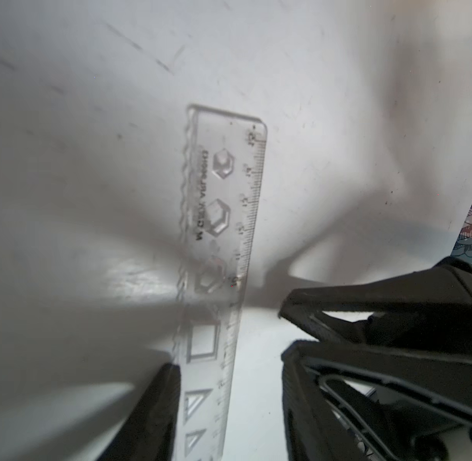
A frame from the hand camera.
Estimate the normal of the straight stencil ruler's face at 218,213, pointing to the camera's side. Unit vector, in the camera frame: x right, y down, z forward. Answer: x=0.60, y=0.36, z=-0.72
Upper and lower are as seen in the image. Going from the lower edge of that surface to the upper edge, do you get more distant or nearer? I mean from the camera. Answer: Nearer.
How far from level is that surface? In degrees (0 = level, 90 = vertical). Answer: 3°.
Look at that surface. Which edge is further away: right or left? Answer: The right edge.
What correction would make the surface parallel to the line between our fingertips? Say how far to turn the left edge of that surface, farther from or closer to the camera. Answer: Turn it 36° farther from the camera.
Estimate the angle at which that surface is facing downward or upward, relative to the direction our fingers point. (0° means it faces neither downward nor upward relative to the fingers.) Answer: 1° upward.
